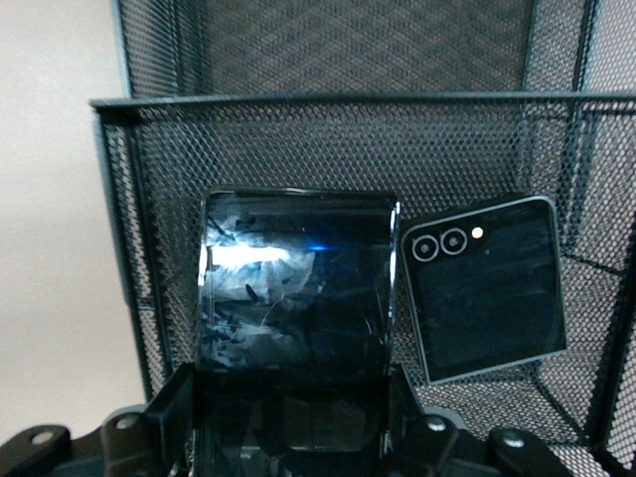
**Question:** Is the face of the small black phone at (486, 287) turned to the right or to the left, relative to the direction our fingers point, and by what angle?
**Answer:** 0 degrees

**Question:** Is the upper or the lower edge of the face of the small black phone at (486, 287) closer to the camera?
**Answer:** Upper

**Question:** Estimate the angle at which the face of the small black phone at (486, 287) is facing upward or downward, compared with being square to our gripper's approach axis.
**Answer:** 8 degrees down

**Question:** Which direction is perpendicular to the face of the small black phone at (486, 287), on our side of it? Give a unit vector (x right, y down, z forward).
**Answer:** x=0.01, y=0.25, z=-0.97

